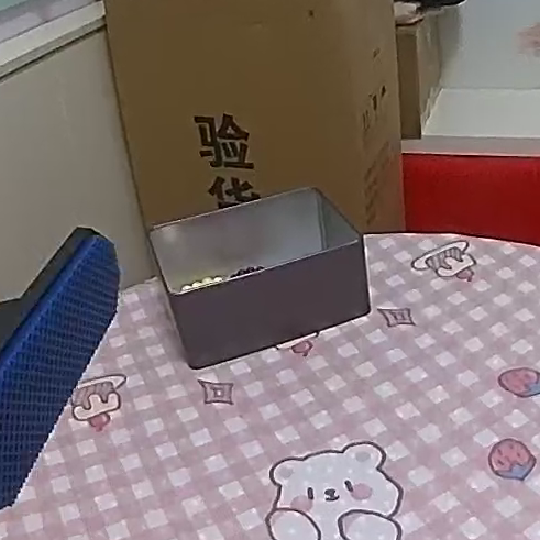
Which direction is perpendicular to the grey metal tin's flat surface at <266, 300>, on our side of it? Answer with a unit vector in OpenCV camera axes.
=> x=0.33, y=0.49, z=-0.81
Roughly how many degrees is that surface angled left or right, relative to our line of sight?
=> 23° right
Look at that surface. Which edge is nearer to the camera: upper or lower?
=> the upper edge
